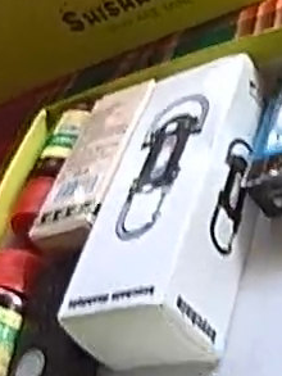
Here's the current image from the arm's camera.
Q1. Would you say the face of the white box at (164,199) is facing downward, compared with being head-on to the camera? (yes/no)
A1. no

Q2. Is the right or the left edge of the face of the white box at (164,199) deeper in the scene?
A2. the left edge

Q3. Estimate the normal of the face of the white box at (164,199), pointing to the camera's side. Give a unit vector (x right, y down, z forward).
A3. (-0.57, -0.64, -0.52)

